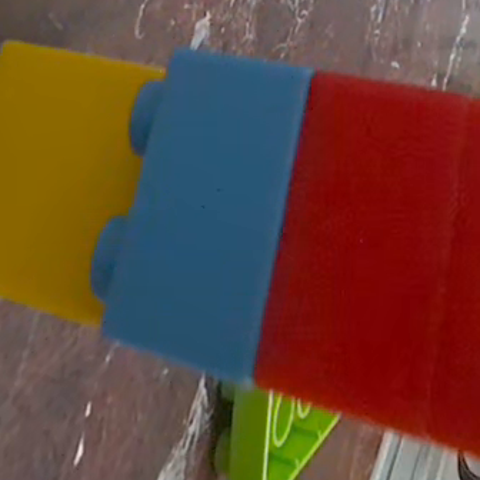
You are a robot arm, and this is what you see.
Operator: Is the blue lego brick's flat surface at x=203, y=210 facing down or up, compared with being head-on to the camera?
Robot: up
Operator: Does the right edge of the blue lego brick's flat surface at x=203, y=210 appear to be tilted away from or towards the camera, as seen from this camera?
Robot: towards
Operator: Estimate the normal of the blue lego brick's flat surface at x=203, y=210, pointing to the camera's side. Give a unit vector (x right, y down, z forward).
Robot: x=-0.41, y=-0.12, z=-0.91
